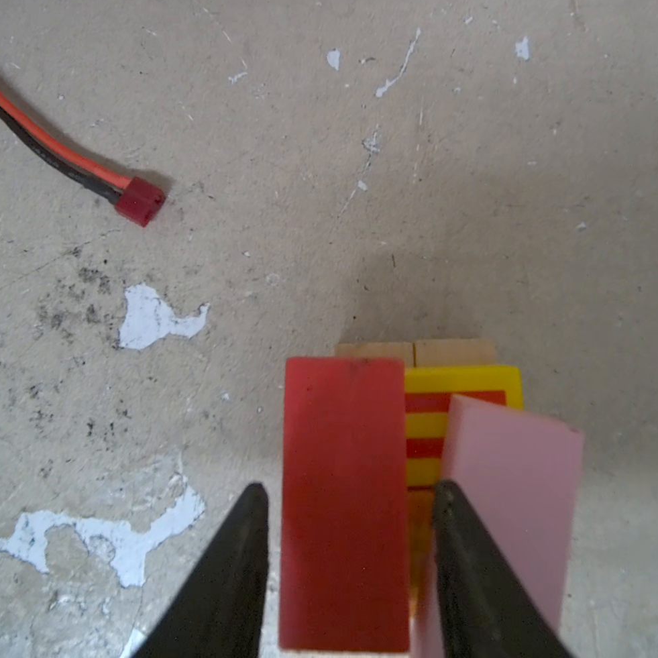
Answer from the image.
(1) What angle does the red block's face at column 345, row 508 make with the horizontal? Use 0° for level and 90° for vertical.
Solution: 2 degrees
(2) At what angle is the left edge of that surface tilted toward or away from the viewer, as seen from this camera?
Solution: 3 degrees away
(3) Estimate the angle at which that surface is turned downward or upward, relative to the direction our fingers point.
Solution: 37 degrees up
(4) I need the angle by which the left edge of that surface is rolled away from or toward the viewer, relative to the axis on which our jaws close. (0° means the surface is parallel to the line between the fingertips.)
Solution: 3 degrees away
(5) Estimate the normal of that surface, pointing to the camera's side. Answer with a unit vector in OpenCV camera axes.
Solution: (-0.09, -0.02, -1.00)
